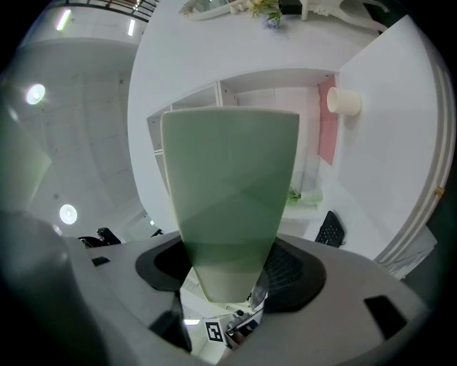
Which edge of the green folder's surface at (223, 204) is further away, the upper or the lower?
lower
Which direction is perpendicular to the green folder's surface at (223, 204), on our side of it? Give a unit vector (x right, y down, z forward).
(-0.04, 0.33, -0.94)
